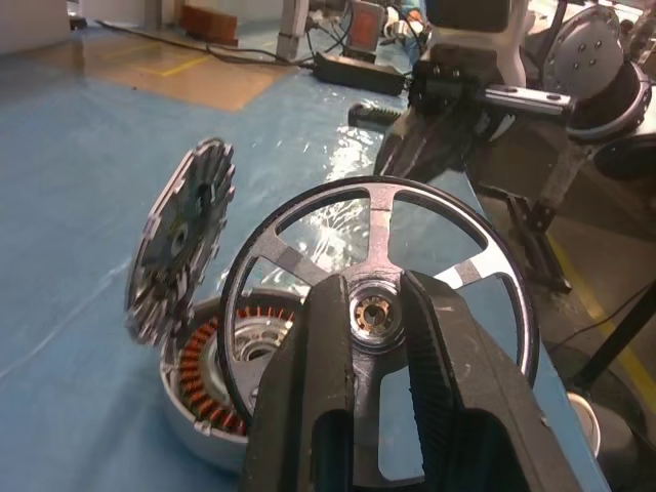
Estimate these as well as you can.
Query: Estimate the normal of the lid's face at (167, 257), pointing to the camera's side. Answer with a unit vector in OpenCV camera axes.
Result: (0.95, 0.31, 0.00)
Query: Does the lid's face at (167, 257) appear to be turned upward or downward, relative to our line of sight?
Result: Down.
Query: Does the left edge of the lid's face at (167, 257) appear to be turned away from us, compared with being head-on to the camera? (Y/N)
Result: N
